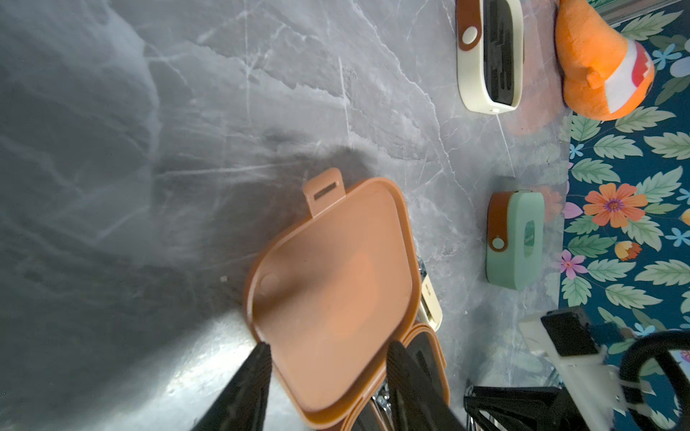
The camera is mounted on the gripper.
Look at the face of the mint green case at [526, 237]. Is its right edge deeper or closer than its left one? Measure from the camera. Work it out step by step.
Normal (right, down, forward): [0.62, 0.05, -0.79]
Result: Deeper.
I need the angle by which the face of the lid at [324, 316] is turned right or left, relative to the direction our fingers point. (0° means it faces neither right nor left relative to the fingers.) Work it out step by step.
Normal (right, down, forward): [0.62, -0.01, -0.78]
Fingers: [-0.04, -0.45, 0.89]
Result: 39 degrees right.
